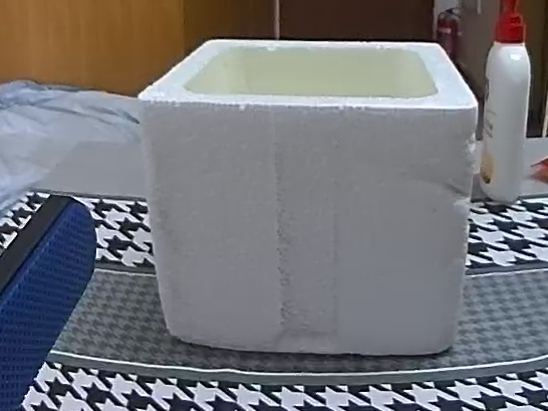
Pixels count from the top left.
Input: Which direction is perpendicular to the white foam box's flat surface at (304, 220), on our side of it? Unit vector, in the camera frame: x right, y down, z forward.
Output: [-0.11, 0.44, -0.89]
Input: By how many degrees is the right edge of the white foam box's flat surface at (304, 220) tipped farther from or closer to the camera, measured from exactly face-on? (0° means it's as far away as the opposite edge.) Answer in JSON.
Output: {"direction": "closer", "degrees": 4}
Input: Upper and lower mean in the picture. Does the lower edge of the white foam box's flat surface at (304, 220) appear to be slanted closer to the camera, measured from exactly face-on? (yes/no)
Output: no
